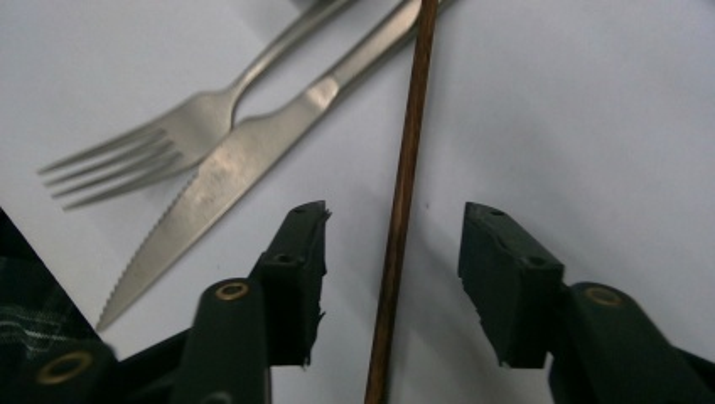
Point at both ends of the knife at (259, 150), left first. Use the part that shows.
(82, 317) and (419, 1)
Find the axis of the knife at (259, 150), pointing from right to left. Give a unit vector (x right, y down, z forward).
[-0.74, 0.67, 0.05]
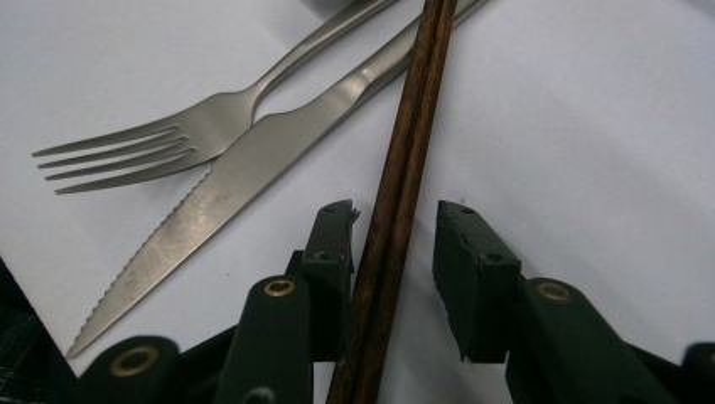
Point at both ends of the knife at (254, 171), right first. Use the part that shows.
(422, 26) and (52, 346)
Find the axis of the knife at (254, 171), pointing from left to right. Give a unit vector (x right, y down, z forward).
[0.73, -0.67, 0.13]
